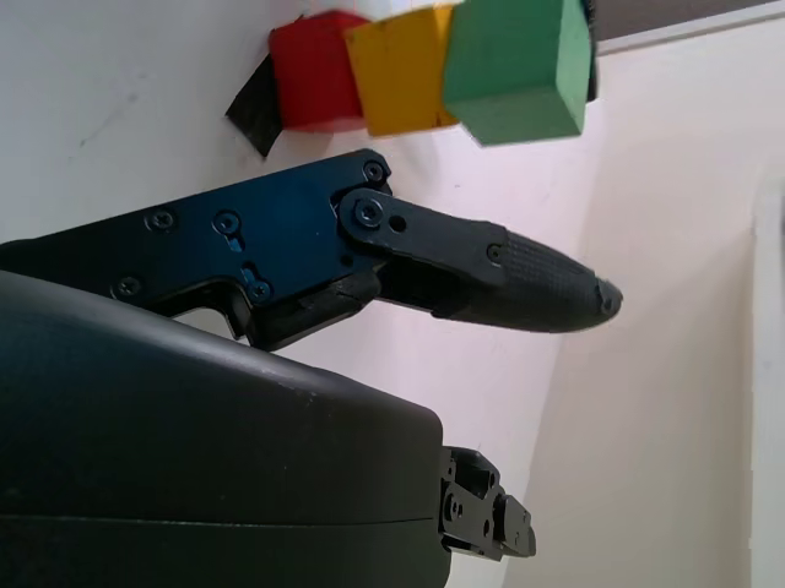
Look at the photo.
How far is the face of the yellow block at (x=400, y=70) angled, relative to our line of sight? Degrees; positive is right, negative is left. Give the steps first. Normal (right, down, forward): (-0.45, 0.36, -0.81)
Result: -26
